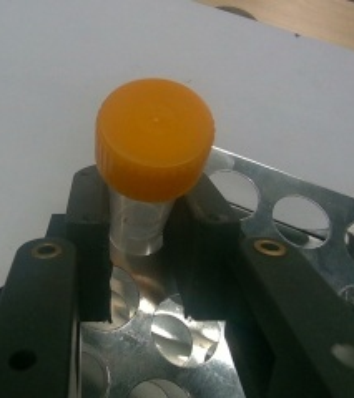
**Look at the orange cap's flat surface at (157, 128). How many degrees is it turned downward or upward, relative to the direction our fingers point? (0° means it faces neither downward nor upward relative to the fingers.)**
Up by 45 degrees.

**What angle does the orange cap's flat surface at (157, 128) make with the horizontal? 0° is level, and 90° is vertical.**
3 degrees.

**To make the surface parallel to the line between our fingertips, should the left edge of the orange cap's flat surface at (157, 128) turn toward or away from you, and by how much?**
0 degrees.

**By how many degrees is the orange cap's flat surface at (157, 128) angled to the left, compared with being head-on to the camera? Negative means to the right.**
-8

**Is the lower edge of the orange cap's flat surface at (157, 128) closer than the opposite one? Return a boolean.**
True

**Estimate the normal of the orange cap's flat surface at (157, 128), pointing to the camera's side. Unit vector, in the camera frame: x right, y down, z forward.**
[0.17, -0.47, -0.87]

